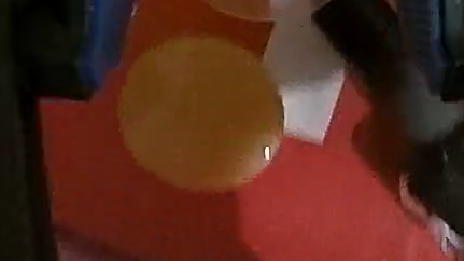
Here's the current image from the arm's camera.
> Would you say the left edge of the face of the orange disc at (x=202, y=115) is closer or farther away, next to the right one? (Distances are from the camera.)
Farther away
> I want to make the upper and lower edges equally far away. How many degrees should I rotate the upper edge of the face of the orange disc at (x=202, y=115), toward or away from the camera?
Turn it away from the camera by 6°
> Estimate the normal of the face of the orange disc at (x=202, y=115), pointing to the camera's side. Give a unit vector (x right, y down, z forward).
(-0.15, 0.12, -0.98)
